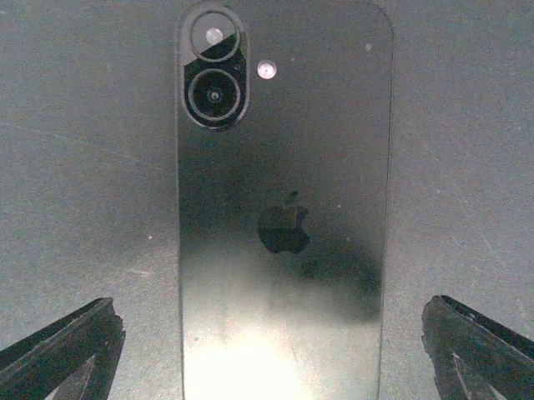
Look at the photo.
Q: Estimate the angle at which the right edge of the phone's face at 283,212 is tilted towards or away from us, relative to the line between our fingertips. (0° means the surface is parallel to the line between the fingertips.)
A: 3 degrees away
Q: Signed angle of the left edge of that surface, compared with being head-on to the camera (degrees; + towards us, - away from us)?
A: 5
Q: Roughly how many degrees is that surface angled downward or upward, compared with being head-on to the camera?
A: 8 degrees down
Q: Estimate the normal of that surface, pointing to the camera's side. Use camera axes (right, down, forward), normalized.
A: x=0.04, y=0.10, z=-0.99
